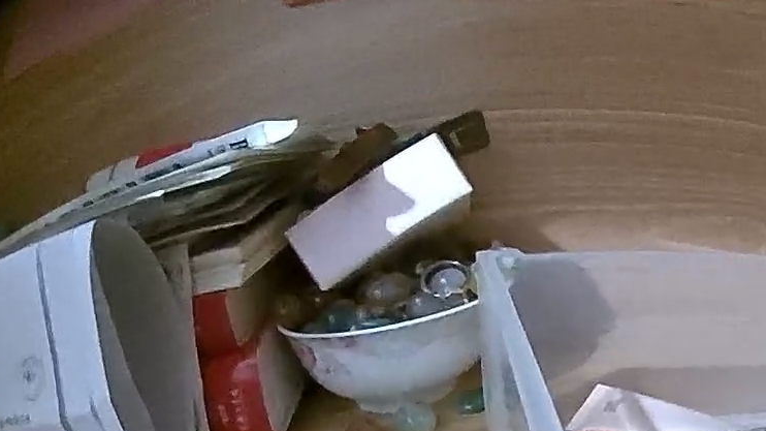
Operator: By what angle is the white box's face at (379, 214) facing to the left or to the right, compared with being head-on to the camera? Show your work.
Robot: Normal (right, down, forward): (-0.10, -0.12, -0.99)
Result: 6° left.
